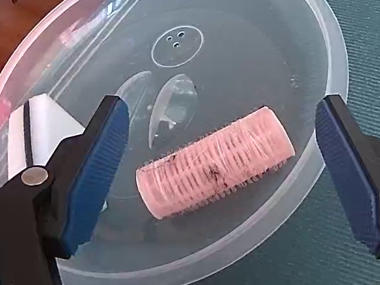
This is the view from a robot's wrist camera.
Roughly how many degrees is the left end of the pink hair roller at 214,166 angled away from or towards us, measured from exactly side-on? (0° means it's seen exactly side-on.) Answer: 4 deg away.
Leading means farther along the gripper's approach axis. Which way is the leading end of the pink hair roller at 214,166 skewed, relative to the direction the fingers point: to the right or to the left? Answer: Right.
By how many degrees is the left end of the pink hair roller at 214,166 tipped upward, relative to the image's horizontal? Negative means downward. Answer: -27
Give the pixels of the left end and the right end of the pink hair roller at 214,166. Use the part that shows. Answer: 143,201 and 284,128
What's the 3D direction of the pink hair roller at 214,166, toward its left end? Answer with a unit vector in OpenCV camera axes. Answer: (-0.88, 0.47, 0.09)
